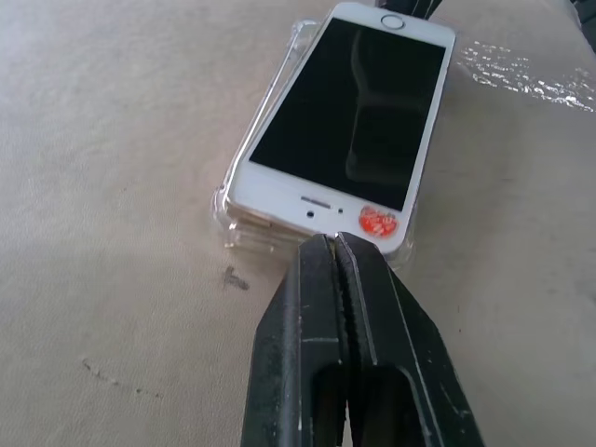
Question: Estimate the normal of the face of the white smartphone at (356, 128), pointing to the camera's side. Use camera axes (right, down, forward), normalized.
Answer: (0.08, -0.45, -0.89)

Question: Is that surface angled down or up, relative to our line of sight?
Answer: Up.

